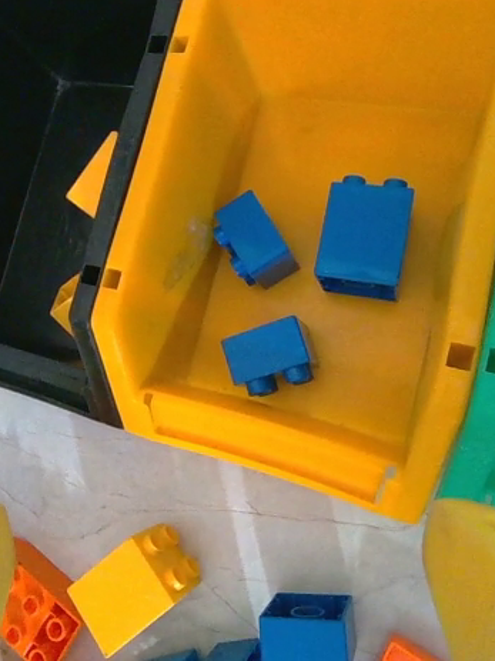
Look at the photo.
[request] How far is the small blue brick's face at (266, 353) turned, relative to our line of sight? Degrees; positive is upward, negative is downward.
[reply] 5
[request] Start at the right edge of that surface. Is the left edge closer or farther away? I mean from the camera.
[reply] Farther away.
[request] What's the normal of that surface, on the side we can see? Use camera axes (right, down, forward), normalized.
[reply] x=-0.25, y=-0.13, z=-0.96
